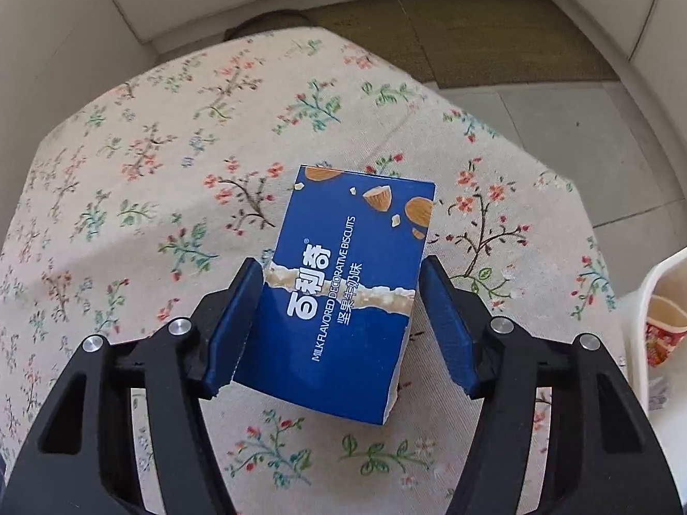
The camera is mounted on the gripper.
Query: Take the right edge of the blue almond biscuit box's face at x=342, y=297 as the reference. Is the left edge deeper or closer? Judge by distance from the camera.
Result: Deeper.
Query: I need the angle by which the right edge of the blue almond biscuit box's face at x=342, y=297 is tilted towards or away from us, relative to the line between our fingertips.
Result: 9° towards us.
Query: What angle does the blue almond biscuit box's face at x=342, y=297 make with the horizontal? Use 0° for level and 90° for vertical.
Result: 2°.
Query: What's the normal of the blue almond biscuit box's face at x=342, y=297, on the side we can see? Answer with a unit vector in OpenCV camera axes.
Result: (-0.15, -0.24, -0.96)
